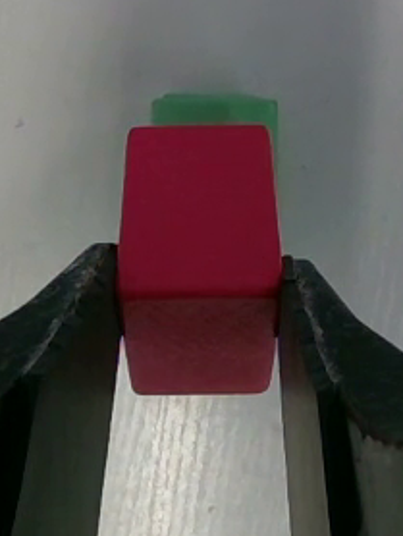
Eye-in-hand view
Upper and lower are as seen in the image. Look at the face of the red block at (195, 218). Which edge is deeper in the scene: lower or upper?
upper
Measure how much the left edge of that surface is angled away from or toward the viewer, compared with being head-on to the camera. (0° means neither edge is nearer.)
away by 1°
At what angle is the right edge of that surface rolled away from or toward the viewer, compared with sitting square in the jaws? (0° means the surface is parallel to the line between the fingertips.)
away by 1°
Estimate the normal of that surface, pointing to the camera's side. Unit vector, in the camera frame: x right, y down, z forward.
[-0.01, -0.57, -0.82]
